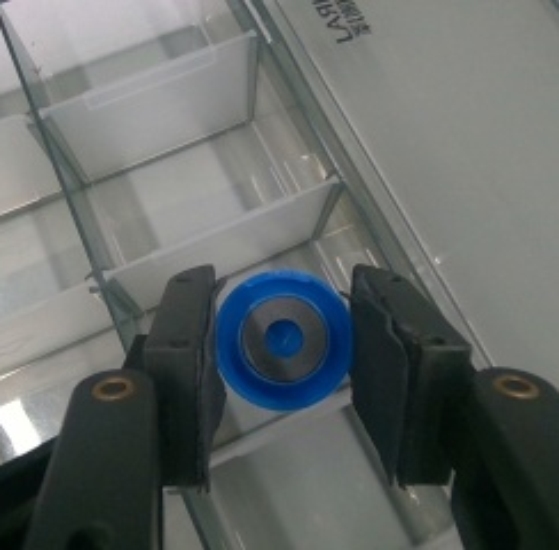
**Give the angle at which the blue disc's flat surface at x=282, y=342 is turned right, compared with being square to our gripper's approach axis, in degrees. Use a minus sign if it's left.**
-2

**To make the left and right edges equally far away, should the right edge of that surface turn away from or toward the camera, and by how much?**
turn it 4 degrees toward the camera

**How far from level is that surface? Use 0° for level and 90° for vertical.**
21 degrees

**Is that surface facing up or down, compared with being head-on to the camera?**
down

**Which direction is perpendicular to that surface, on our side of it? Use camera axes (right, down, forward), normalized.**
[0.05, 0.08, -1.00]

